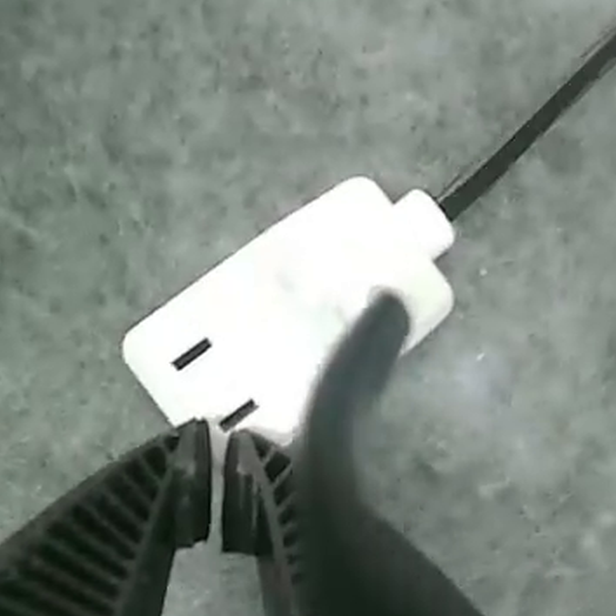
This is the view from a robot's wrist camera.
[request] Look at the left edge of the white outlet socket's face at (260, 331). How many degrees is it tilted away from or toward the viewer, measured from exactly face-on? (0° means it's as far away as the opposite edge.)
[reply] toward by 9°
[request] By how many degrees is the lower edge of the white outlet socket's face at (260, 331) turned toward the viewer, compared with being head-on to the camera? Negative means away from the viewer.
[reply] -3
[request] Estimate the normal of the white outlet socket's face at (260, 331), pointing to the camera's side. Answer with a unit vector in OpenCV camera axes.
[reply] (0.21, 0.03, -0.98)
